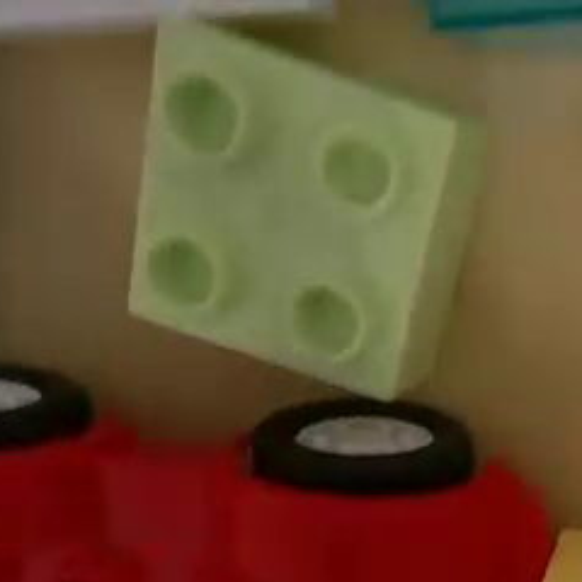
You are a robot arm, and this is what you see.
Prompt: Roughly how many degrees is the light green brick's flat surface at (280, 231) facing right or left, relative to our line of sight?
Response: 21 degrees left

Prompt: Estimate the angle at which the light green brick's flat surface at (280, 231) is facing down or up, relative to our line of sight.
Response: 5 degrees down

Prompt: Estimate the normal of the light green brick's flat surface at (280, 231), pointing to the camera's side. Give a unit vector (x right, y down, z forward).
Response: (-0.36, 0.13, -0.93)

